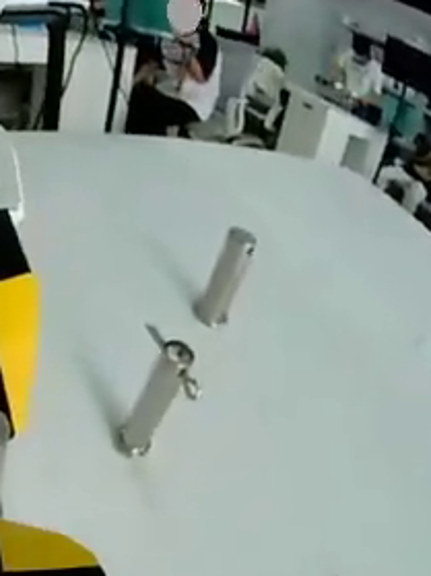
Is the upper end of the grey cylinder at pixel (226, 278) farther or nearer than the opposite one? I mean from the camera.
nearer
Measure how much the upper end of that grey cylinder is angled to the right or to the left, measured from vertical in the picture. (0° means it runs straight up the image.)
23 degrees to the right
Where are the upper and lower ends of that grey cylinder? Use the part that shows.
(246, 231) and (205, 324)
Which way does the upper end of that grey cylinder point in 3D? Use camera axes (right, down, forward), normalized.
(0.38, -0.79, -0.48)
